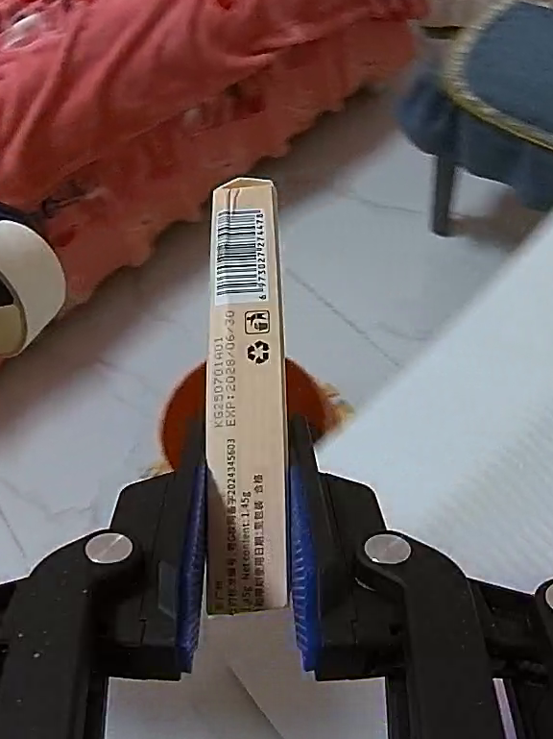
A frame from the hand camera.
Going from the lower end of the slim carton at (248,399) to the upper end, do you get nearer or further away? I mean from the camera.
further away
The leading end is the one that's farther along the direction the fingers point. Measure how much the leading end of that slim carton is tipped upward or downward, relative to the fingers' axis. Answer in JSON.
{"direction": "up", "degrees": 45}
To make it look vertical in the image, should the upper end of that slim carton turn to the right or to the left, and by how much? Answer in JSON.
{"turn": "none", "degrees": 0}
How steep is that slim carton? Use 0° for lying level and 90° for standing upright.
5 deg
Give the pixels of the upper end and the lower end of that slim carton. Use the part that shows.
(247,178) and (247,618)
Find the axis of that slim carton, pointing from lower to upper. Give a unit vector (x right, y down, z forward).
x=-0.02, y=-0.92, z=0.38
